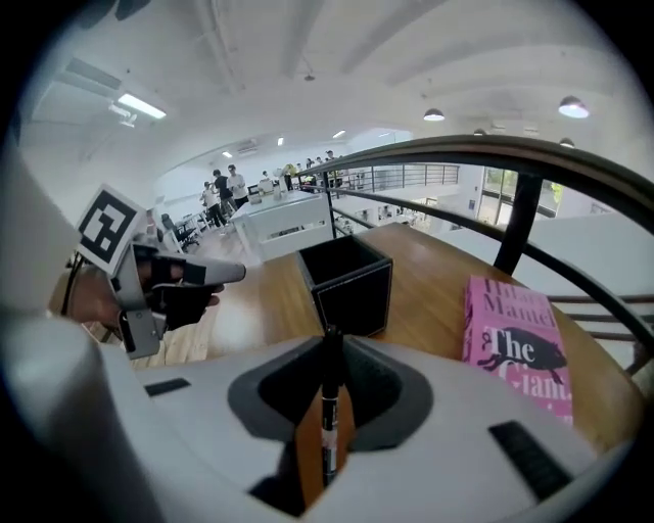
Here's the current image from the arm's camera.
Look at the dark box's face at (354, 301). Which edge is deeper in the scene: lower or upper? Lower
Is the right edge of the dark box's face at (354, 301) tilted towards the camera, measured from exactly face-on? No
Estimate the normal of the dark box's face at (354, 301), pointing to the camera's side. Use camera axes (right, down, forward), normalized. [0.33, 0.44, -0.83]
